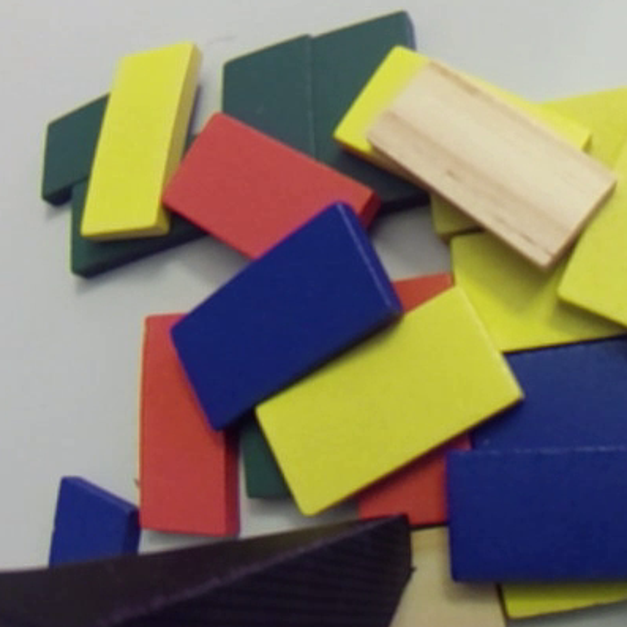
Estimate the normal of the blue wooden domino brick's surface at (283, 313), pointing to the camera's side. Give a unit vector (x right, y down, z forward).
x=-0.47, y=0.01, z=-0.88
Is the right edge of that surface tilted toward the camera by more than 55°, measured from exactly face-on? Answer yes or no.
no
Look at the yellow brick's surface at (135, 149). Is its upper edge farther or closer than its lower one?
farther
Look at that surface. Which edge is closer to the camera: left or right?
the right edge
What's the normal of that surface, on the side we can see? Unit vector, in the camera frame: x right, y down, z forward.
x=-0.38, y=-0.17, z=-0.91
